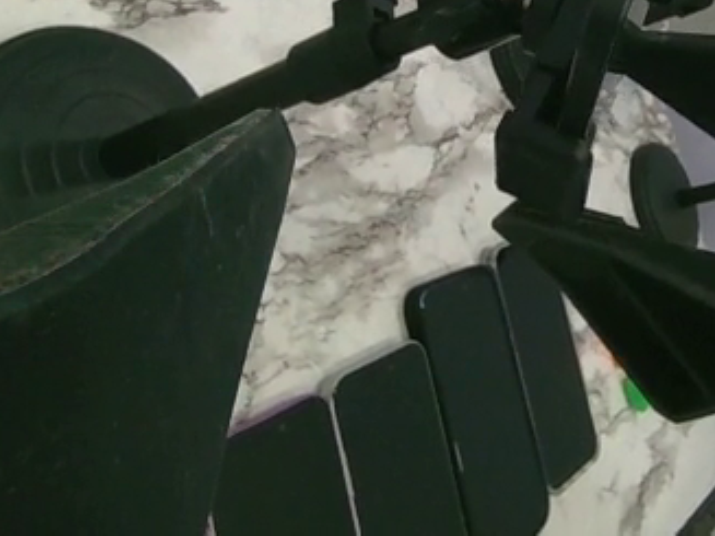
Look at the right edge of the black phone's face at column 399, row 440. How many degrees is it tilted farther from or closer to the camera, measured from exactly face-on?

48 deg farther

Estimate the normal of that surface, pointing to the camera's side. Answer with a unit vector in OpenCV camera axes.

x=0.71, y=-0.15, z=-0.68

